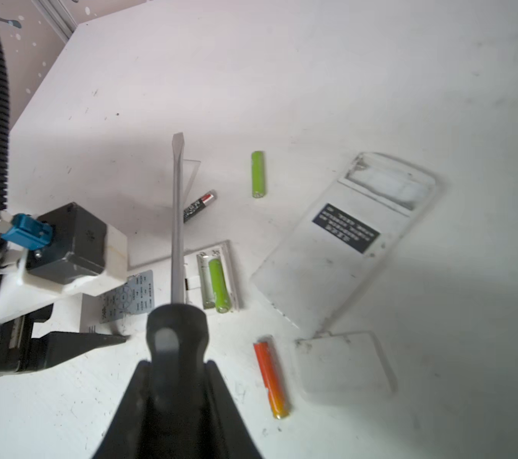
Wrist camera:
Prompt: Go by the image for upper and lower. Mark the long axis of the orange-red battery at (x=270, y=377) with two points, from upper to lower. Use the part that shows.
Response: (x=260, y=341) and (x=282, y=418)

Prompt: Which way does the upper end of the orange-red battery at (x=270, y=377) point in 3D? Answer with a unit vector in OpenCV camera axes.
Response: [-0.30, -0.82, 0.48]

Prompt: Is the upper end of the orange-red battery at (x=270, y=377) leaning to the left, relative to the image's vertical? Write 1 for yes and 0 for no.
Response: 1

